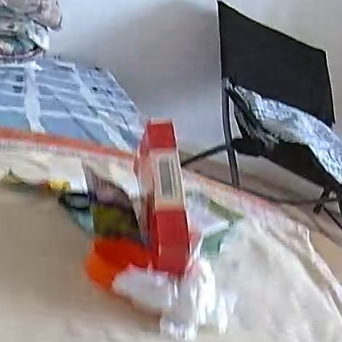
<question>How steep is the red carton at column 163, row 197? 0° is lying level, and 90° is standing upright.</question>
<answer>27°.</answer>
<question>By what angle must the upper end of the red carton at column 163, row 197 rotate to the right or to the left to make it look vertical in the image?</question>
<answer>Turn it 6° to the right.</answer>
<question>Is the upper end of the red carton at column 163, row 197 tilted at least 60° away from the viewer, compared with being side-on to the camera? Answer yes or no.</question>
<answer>No.</answer>
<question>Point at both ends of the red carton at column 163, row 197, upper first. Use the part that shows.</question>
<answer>column 154, row 120 and column 169, row 276</answer>
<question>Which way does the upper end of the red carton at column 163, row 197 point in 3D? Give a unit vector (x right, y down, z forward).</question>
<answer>(-0.07, -0.77, 0.63)</answer>
